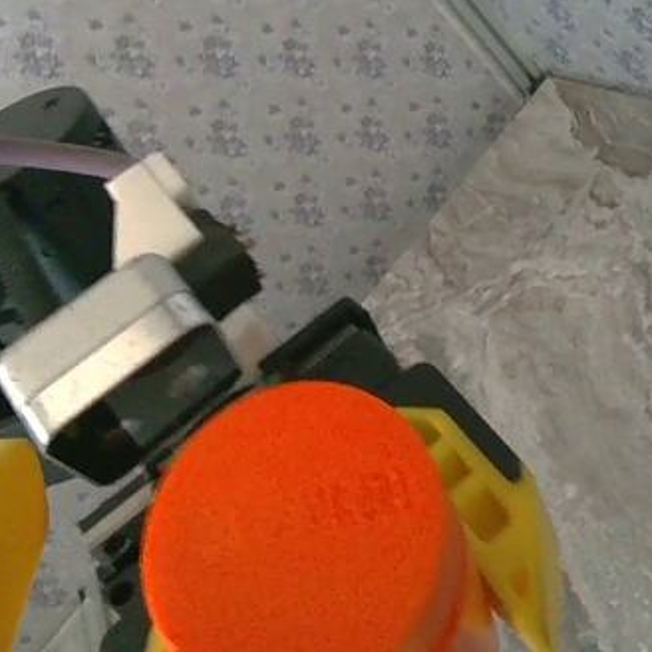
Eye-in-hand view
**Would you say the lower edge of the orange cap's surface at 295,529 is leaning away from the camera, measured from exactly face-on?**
No.

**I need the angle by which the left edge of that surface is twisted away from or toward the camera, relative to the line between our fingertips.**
7 deg away from the camera.

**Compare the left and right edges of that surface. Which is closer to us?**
The right edge.

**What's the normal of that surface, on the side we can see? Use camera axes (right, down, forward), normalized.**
x=-0.19, y=-0.46, z=-0.87

